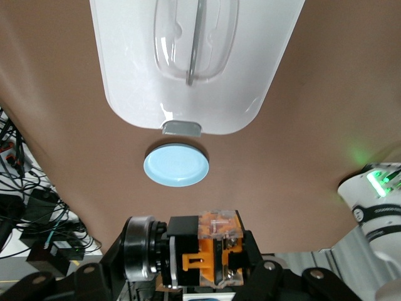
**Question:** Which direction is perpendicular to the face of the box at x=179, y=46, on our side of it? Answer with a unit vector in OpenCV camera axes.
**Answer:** (0.04, 0.74, -0.68)

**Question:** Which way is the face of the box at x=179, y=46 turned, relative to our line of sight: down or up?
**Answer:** down

